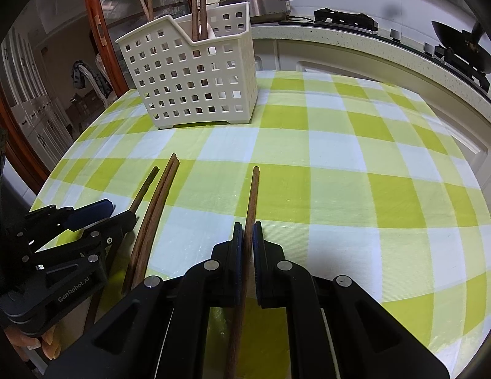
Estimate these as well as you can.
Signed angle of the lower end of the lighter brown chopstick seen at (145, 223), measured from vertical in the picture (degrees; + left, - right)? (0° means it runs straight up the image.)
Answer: 19
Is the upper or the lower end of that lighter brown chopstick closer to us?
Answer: the lower end
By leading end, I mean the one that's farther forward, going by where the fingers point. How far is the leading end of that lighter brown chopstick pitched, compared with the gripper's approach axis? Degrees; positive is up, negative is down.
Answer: 38
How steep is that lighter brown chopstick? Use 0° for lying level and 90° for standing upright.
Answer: 1°
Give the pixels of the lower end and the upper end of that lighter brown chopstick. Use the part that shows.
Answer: (124, 295) and (174, 153)
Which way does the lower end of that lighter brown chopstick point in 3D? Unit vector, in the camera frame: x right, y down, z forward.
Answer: x=-0.11, y=0.81, z=-0.57
